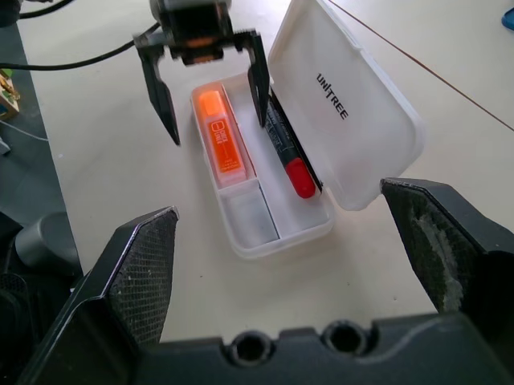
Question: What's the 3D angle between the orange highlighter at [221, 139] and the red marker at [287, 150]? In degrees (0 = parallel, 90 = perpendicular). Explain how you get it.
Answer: Ends: upper [208, 90]; lower [233, 185]
Axis, lower to upper (right, down, forward): x=-0.25, y=-0.85, z=0.46
Other ends: upper [264, 102]; lower [309, 197]
Other axis, lower to upper: x=-0.31, y=-0.84, z=0.45
Result: 4 deg

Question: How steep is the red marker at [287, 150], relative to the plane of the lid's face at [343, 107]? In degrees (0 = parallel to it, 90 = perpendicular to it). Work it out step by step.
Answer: Ends: lower [309, 197]; upper [264, 102]
Axis, upper to lower (right, down, forward): x=0.31, y=0.84, z=-0.45
Other normal: x=-0.86, y=0.00, z=-0.51
Result: 2 deg

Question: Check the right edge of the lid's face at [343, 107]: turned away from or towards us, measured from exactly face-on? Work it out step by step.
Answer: Normal (right, down, forward): x=-0.86, y=0.00, z=-0.51
Result: Towards us

